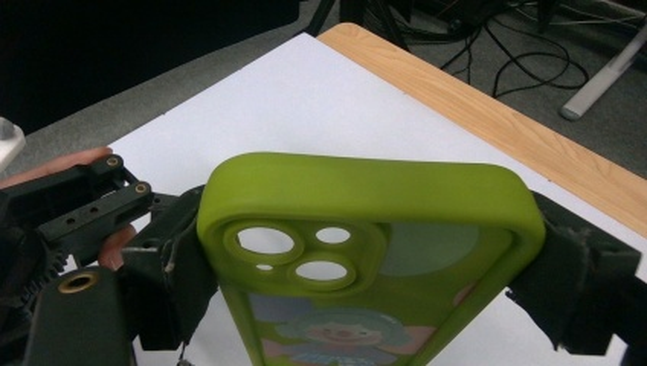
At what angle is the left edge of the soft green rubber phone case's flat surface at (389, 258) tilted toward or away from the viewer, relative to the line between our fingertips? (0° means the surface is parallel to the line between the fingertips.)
1 degree away

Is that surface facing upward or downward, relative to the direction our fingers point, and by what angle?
27 degrees down

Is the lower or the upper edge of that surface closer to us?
Upper

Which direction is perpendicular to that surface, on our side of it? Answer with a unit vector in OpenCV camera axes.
(-0.02, 0.71, -0.71)

